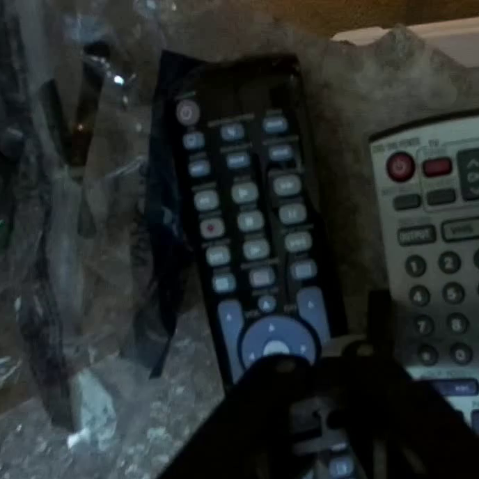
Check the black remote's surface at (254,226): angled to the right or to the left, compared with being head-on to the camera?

to the left

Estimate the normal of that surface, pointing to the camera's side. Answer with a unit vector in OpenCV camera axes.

(-0.37, 0.05, -0.93)

